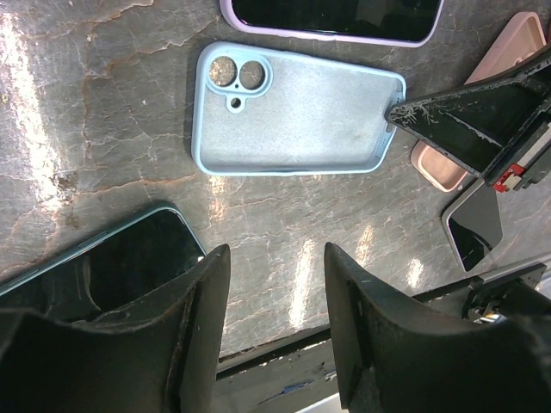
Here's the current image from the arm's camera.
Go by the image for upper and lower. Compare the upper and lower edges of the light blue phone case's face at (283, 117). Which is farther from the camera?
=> the lower edge
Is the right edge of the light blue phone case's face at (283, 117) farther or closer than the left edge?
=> farther
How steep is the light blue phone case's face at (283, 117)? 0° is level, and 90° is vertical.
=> 0 degrees
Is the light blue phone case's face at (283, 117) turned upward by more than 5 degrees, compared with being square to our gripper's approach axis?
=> yes
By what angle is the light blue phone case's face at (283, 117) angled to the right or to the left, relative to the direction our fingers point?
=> to the right by 28 degrees
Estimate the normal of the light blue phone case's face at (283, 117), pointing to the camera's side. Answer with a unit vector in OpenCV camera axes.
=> [0.44, 0.46, -0.77]
